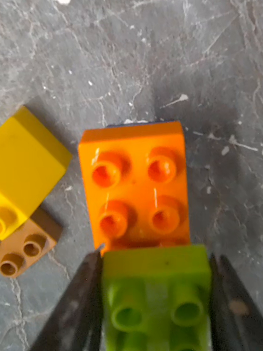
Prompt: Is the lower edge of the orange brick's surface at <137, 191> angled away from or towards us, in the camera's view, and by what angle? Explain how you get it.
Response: Normal (right, down, forward): (-0.06, 0.39, -0.92)
Result: 25° away.

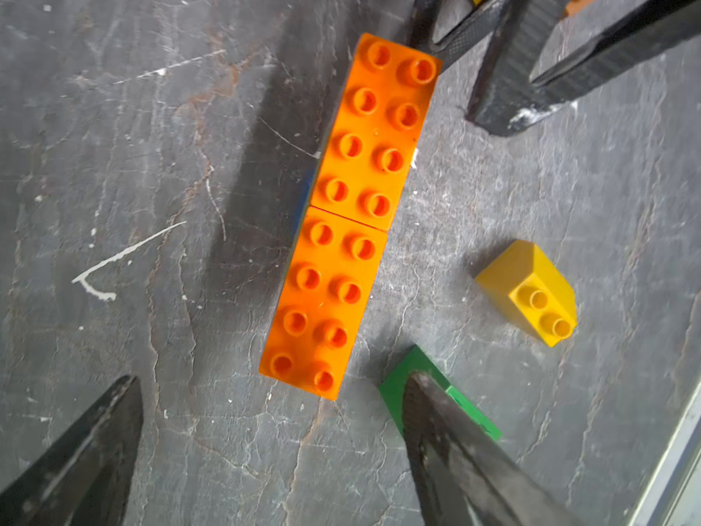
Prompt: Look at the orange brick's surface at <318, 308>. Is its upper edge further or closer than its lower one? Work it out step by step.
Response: Normal (right, down, forward): (0.17, 0.18, -0.97)
Result: Closer.

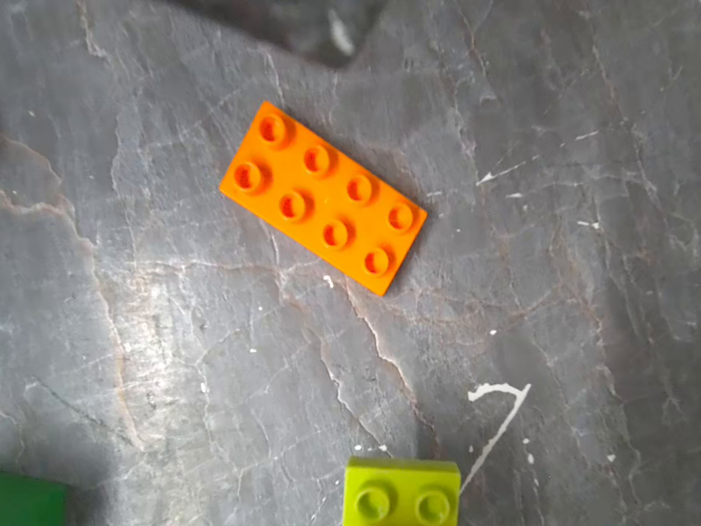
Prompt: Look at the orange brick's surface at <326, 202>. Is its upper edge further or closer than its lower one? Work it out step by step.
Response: Normal (right, down, forward): (-0.05, -0.16, -0.99)
Result: Further.

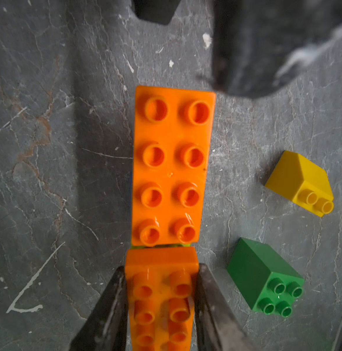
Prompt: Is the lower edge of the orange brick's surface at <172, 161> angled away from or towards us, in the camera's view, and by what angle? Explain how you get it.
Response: Normal (right, down, forward): (0.14, 0.27, -0.95)
Result: 12° away.

